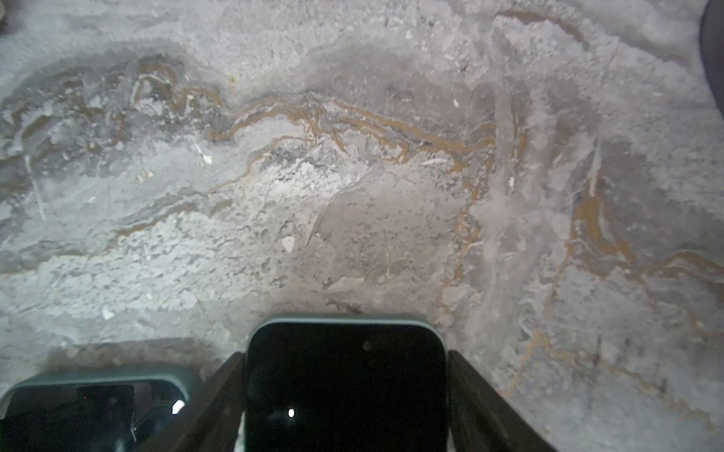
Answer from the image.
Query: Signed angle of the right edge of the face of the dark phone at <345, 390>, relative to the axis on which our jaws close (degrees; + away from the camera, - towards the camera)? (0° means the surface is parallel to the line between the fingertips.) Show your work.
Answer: Normal (right, down, forward): [0.05, -0.03, -1.00]
Line between the fingertips: [1.00, 0.00, 0.08]
Result: -2
